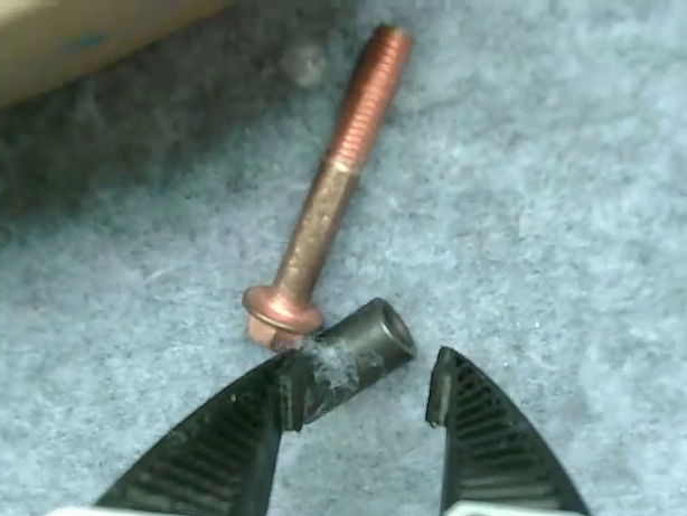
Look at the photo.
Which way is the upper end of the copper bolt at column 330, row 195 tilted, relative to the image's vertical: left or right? Right
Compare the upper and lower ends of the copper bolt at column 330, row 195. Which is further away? The lower end
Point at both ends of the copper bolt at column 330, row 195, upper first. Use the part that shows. column 398, row 28 and column 267, row 346
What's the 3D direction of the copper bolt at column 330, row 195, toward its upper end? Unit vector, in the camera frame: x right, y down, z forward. (0.39, -0.88, -0.27)
